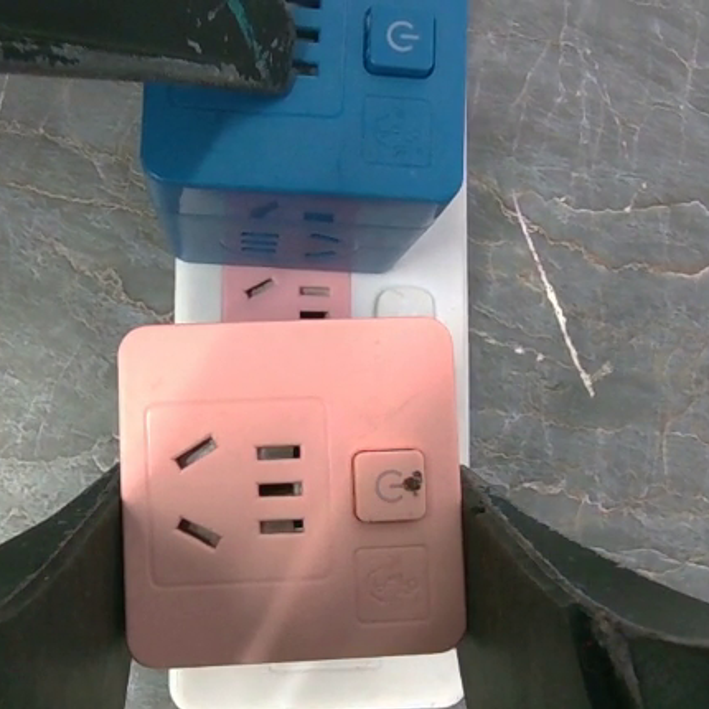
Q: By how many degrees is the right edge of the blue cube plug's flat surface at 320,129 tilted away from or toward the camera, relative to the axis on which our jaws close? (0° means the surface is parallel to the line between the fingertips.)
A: away from the camera by 6°
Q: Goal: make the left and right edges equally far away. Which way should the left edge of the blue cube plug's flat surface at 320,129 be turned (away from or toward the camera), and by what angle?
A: turn it away from the camera by 8°
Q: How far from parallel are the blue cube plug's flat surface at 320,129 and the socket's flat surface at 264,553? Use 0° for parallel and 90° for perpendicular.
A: 3°
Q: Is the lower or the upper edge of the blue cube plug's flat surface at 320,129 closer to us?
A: the lower edge
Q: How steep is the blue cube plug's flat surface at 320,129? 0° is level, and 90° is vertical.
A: 1°
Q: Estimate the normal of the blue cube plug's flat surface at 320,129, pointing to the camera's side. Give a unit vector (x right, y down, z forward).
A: (0.17, -0.10, -0.98)
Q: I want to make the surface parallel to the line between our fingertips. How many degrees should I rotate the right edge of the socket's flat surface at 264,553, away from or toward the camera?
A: turn it toward the camera by 3°
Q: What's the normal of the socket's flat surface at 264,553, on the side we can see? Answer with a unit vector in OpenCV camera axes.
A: (0.12, -0.11, -0.99)
